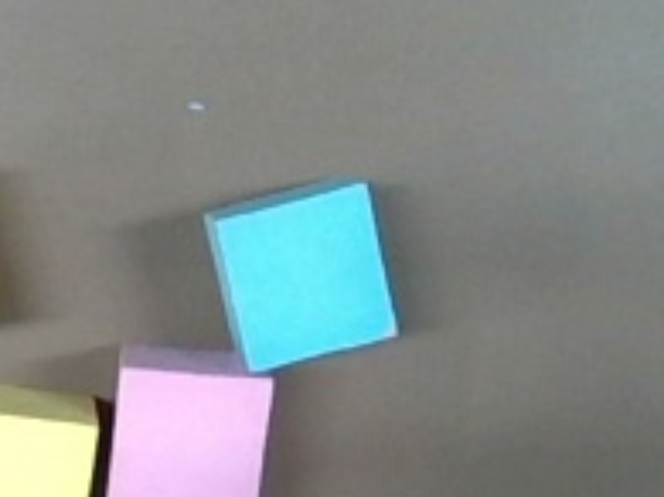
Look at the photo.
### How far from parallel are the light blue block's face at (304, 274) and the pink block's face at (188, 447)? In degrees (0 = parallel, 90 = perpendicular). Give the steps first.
Normal (right, down, forward): (0.18, 0.09, -0.98)
Other normal: (0.17, 0.09, -0.98)
Result: 1 degree

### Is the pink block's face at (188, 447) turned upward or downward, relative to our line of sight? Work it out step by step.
Normal (right, down, forward): (0.17, 0.09, -0.98)
Result: Downward

